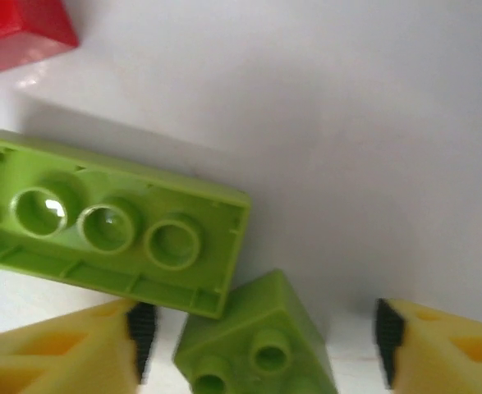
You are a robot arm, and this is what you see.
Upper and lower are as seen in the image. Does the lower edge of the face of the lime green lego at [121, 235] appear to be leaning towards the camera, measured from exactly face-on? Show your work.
Normal (right, down, forward): [-0.06, 0.25, -0.97]
Result: no
